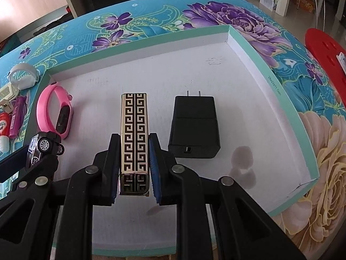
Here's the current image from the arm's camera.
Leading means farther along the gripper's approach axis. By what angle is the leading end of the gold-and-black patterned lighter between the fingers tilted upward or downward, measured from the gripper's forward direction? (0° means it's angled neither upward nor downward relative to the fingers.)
40 degrees up.
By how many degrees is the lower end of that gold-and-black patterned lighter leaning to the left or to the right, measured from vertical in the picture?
1 degree left.
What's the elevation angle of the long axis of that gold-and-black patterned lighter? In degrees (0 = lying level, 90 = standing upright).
1 degree.
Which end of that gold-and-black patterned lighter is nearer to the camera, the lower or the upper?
Lower.
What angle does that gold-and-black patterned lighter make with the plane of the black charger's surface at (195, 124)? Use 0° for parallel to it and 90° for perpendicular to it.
5 degrees.
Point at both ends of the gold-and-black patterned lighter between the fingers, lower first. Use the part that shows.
(133, 195) and (134, 93)
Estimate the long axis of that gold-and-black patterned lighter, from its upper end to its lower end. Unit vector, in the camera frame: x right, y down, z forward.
(0.11, 0.92, -0.38)
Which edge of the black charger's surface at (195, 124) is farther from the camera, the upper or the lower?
Upper.
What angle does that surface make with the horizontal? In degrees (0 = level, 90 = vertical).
4 degrees.
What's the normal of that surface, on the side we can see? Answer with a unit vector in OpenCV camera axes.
(0.00, -0.46, -0.89)
